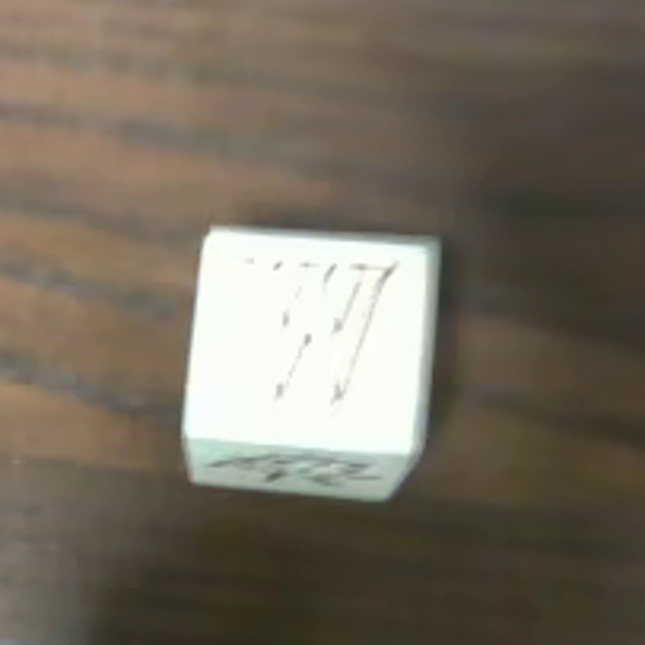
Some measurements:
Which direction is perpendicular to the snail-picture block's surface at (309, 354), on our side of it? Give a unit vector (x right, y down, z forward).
[0.08, -0.34, -0.94]

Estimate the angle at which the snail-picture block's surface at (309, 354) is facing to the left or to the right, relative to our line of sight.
4° to the right.

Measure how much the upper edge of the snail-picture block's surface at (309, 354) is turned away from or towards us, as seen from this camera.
18° away from us.

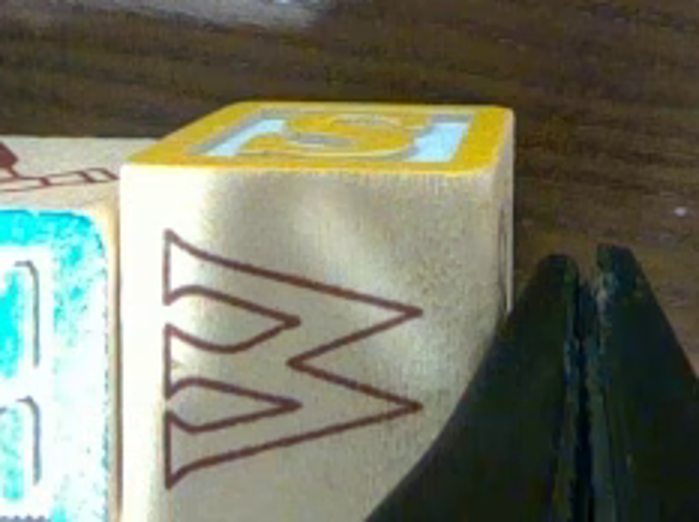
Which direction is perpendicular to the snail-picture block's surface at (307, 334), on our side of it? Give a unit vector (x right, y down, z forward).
[-0.13, 0.30, -0.95]

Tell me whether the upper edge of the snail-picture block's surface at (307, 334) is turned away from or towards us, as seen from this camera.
Towards us.

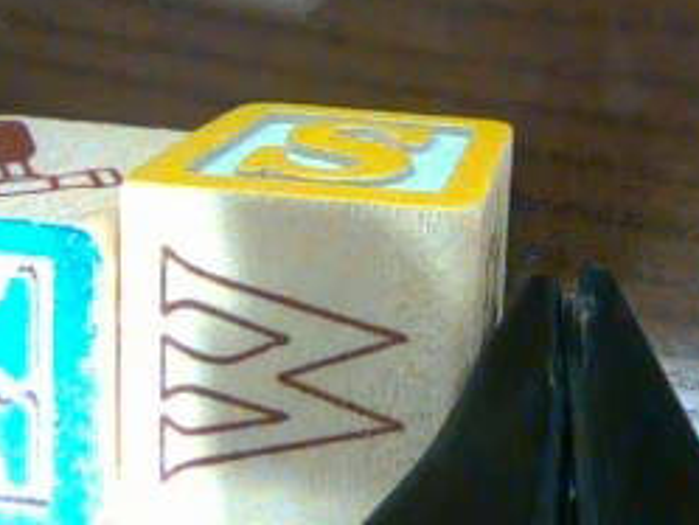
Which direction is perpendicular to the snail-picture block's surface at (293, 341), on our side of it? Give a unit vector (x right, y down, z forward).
[-0.21, 0.35, -0.91]

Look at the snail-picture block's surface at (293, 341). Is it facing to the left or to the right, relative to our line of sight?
To the left.

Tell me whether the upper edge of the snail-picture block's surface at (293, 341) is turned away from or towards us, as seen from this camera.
Towards us.

